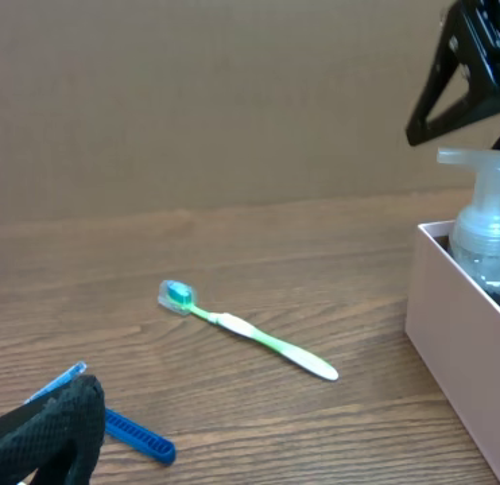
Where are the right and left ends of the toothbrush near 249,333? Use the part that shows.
339,374 and 157,290
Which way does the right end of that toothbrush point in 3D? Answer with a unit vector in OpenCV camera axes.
(0.76, 0.26, -0.59)
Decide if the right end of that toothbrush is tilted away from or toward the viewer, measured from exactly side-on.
Toward
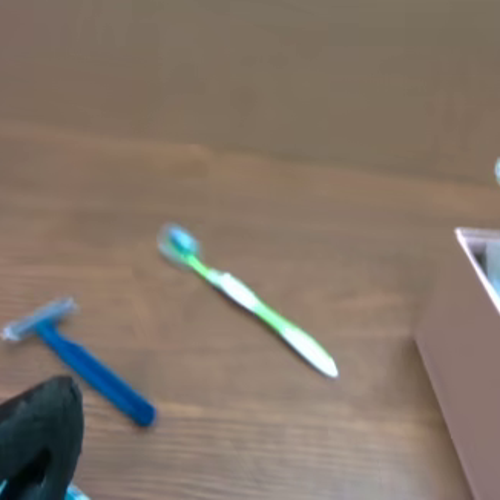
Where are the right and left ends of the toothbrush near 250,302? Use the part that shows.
340,371 and 158,233
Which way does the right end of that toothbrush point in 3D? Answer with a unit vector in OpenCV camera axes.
(0.66, 0.45, -0.60)
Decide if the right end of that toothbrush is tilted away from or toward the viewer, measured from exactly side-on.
Toward
